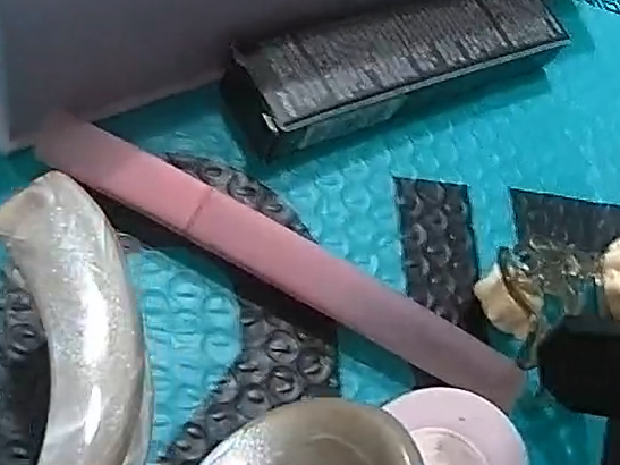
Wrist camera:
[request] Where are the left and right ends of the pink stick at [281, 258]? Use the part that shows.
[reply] [38, 130] and [519, 395]
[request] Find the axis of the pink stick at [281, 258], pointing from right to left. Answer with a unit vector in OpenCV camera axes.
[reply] [-0.87, -0.48, -0.10]
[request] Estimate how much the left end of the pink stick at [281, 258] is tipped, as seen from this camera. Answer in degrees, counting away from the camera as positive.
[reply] -6
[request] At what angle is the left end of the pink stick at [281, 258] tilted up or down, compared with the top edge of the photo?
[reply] up by 29 degrees
